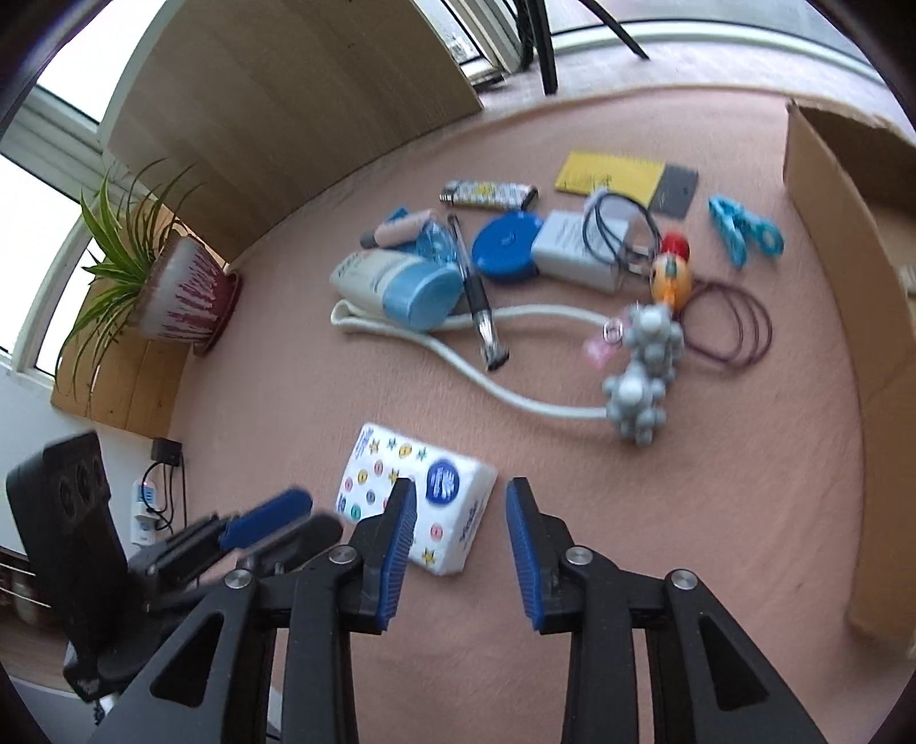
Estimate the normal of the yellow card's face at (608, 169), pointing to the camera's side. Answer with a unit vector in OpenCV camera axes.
(-0.49, -0.36, -0.80)

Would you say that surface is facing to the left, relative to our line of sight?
Yes.

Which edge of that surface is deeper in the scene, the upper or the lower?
The upper edge.

